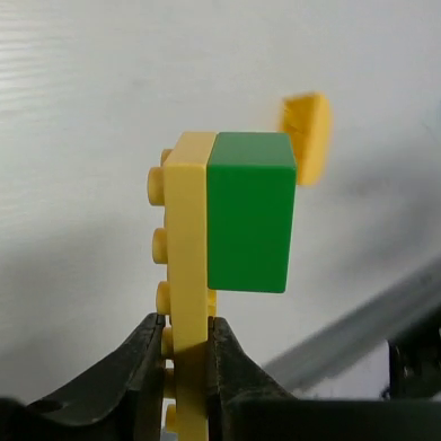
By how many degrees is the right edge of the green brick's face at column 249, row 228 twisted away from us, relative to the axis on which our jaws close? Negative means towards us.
-5

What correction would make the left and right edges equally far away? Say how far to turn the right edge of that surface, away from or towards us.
0°.

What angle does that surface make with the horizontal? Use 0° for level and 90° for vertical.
46°.

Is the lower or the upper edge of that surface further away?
The lower edge.

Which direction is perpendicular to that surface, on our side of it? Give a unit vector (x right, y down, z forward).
[-0.06, 0.37, -0.93]

